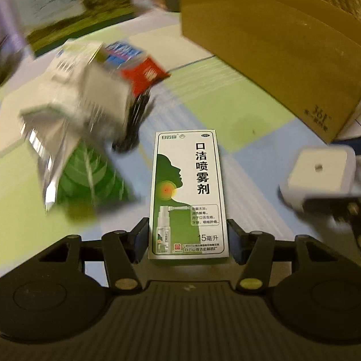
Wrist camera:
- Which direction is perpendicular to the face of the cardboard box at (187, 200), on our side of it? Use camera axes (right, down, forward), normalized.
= (-0.07, -0.47, -0.88)
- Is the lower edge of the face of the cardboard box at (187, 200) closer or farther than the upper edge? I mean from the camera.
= Closer
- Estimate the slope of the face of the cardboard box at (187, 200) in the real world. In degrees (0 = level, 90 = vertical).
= 2°
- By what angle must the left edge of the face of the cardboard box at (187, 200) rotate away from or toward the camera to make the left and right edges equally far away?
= Turn it toward the camera by 3°
